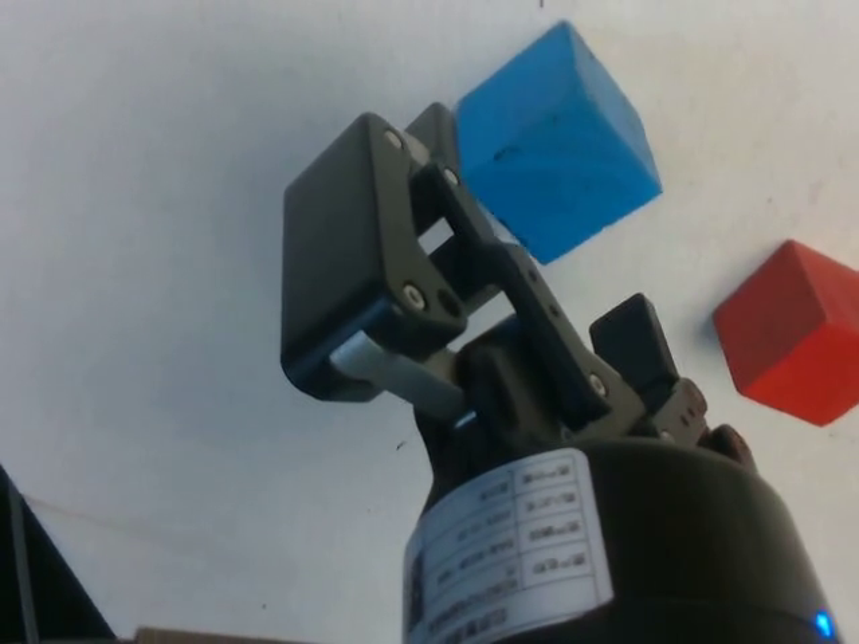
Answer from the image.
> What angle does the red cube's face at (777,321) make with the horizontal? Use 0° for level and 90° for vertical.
88°
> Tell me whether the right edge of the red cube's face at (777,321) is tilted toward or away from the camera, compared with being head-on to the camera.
toward the camera
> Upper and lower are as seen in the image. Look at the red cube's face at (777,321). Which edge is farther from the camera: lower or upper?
the upper edge
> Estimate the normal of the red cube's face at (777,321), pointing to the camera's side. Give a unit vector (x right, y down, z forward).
(-0.89, -0.33, -0.30)
